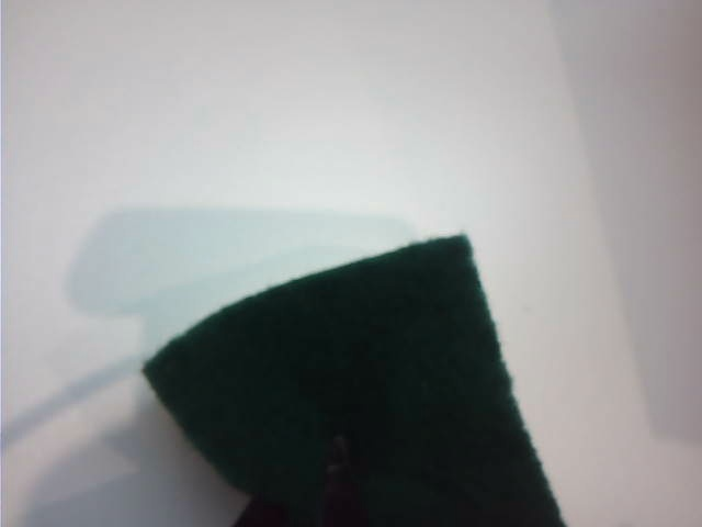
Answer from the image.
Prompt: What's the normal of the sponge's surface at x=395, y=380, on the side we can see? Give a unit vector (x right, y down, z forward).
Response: [0.27, -0.12, -0.95]

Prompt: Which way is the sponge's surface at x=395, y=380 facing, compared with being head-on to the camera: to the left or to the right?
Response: Right.

